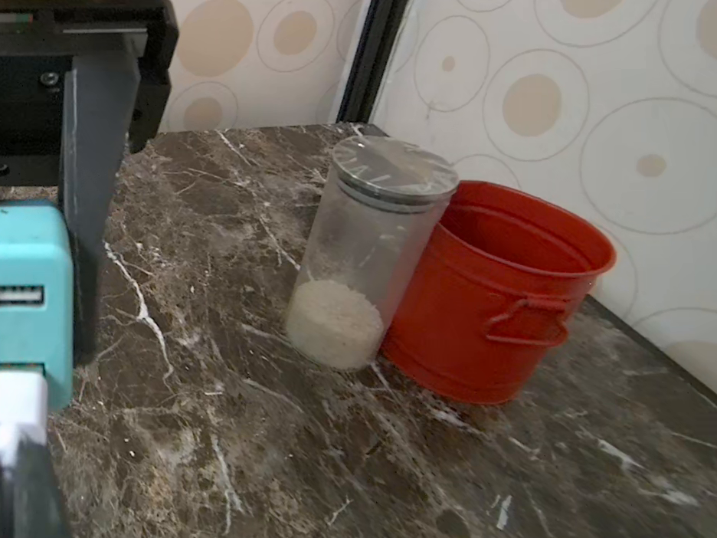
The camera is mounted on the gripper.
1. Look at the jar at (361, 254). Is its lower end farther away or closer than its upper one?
Farther away.
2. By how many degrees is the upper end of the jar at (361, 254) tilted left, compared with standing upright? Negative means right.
2
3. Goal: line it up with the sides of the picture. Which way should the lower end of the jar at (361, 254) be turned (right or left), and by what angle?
Turn it 19 degrees right.
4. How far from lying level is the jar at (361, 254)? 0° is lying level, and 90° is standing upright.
88 degrees.
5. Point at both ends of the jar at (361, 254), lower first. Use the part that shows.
(324, 365) and (399, 140)
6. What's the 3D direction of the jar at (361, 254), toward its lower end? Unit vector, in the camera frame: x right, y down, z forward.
[-0.26, 0.78, 0.57]
